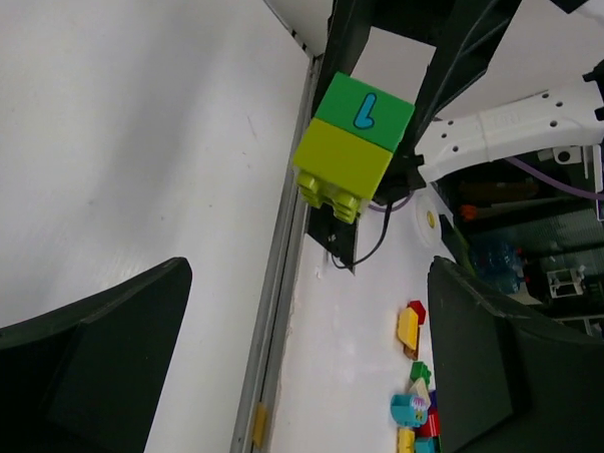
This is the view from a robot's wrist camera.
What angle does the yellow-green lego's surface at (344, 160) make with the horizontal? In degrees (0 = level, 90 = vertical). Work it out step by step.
Normal (right, down, forward): x=-0.09, y=-0.12, z=-0.99
Up: x=0.77, y=-0.24, z=-0.59
Result: 57°
